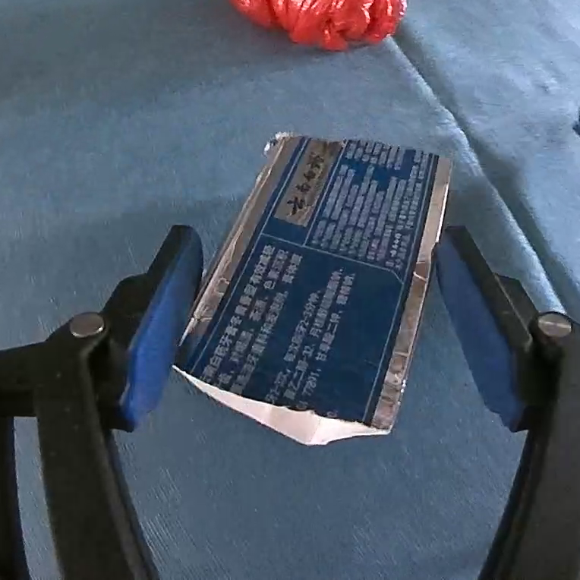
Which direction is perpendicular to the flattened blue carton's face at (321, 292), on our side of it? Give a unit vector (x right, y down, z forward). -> (-0.04, -0.43, -0.90)
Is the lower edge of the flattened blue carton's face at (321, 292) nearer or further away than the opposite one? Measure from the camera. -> Nearer
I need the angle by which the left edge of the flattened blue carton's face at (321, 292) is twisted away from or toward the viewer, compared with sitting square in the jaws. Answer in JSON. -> {"direction": "away", "degrees": 1}
